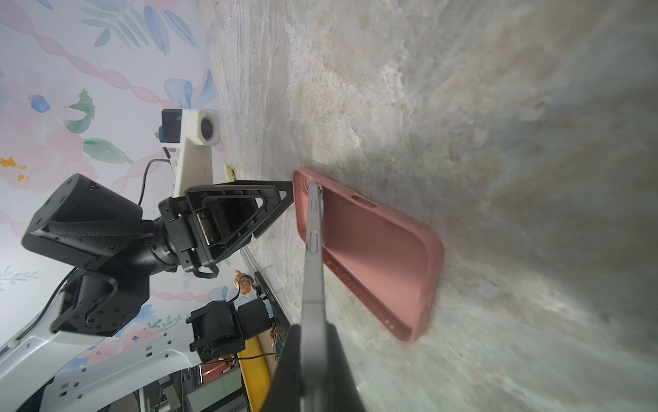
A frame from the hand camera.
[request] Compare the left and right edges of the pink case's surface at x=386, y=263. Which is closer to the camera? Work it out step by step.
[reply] Normal (right, down, forward): [-0.84, 0.22, -0.49]
Result: The right edge.
